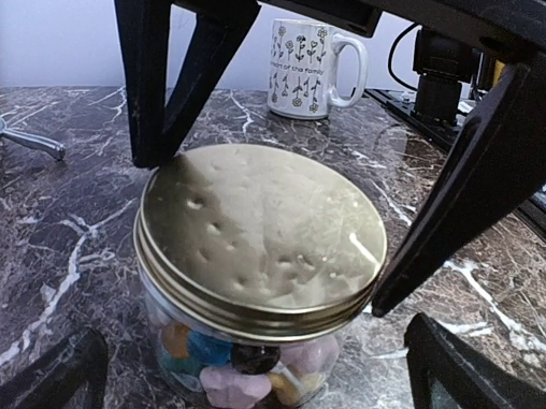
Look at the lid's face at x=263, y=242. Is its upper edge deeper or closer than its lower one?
deeper

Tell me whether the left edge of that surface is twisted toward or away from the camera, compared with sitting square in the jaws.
toward

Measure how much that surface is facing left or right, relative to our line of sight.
14° right

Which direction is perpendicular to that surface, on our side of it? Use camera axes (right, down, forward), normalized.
[0.18, -0.75, -0.64]

